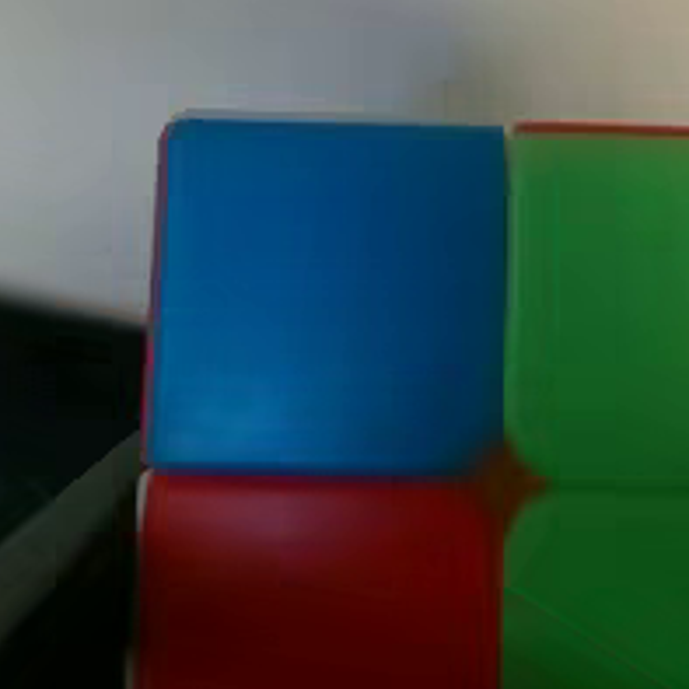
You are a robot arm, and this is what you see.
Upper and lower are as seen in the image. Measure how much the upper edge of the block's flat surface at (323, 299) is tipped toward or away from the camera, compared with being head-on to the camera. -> away from the camera by 3 degrees
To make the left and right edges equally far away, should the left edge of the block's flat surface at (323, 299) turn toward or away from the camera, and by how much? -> turn it toward the camera by 6 degrees
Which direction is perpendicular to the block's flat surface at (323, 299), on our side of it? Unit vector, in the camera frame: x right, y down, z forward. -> [-0.08, -0.01, -1.00]
